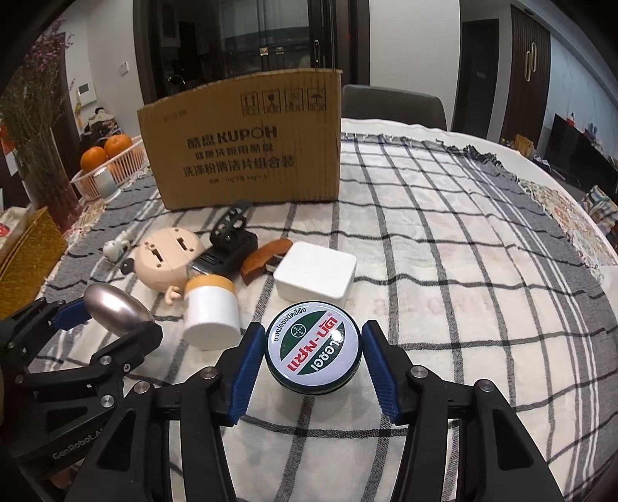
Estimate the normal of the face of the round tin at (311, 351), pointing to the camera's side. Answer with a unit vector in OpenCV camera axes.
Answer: x=-0.04, y=-0.69, z=-0.72
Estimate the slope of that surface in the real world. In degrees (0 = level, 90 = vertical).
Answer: 2 deg.
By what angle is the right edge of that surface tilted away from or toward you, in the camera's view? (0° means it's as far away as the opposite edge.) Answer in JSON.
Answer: {"direction": "toward", "degrees": 2}
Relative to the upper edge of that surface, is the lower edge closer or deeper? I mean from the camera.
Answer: Closer.
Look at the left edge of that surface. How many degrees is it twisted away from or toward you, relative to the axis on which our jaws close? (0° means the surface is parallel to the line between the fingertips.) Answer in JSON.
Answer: {"direction": "away", "degrees": 2}
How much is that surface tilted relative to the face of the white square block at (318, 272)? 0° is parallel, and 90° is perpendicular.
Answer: 2 deg.
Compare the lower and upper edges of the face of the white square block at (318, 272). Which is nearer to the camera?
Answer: Lower.
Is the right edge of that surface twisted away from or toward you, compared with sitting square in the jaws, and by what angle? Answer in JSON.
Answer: {"direction": "toward", "degrees": 2}
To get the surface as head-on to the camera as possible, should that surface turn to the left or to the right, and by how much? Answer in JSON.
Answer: {"turn": "right", "degrees": 1}
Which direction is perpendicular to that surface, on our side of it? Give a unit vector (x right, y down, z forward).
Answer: x=-0.04, y=-0.71, z=-0.70
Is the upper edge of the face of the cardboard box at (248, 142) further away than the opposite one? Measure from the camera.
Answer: No.
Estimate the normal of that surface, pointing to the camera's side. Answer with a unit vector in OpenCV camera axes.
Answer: x=-0.05, y=0.70, z=-0.71
